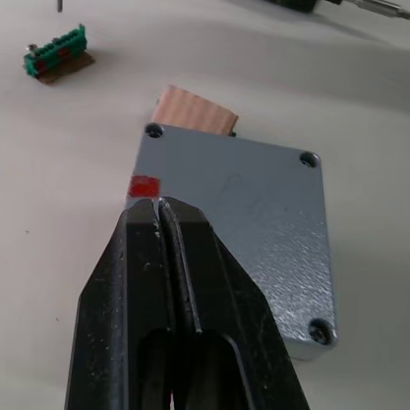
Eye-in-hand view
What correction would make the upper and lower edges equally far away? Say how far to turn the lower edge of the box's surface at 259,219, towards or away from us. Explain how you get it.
Normal (right, down, forward): x=0.23, y=-0.51, z=-0.83
Result: Turn it 31° away from us

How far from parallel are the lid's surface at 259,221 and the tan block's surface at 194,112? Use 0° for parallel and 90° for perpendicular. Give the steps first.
Normal (right, down, forward): x=0.23, y=-0.51, z=-0.83
Other normal: x=-0.15, y=0.12, z=-0.98
Result: 45°

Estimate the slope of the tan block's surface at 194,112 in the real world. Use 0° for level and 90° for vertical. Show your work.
Normal (right, down, forward): x=-0.15, y=0.12, z=-0.98
Up: x=0.20, y=-0.51, z=-0.84
Result: 44°

